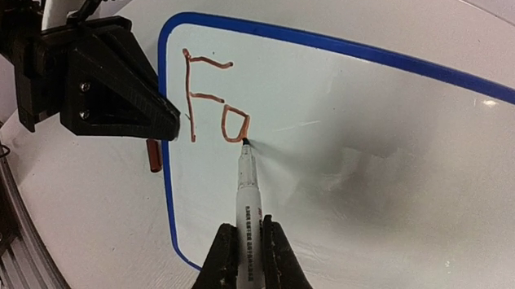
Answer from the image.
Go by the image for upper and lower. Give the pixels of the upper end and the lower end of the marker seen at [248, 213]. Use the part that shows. [245, 138] and [251, 288]
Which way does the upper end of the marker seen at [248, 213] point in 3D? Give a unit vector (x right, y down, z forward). [-0.05, -0.51, 0.86]
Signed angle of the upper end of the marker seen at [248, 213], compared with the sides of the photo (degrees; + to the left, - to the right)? 2
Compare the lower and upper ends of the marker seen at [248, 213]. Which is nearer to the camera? Lower
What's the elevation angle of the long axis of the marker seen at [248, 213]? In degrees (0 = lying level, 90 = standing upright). 32°
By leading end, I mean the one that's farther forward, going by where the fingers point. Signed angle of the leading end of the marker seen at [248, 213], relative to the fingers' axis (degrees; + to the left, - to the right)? 1
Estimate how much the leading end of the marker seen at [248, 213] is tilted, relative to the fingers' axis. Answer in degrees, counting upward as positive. -6
